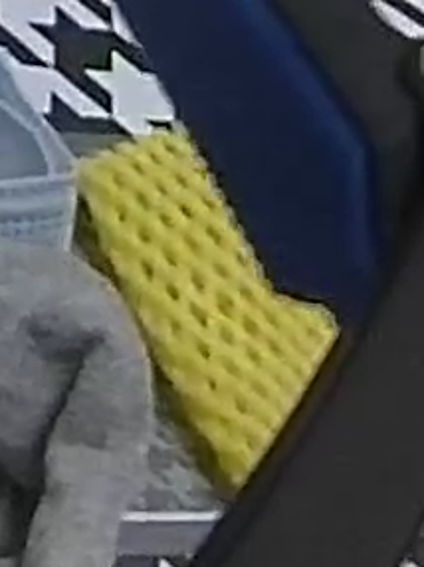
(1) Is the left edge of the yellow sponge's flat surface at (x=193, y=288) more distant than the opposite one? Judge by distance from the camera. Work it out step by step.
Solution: Normal (right, down, forward): x=0.30, y=-0.44, z=-0.85
Result: No.
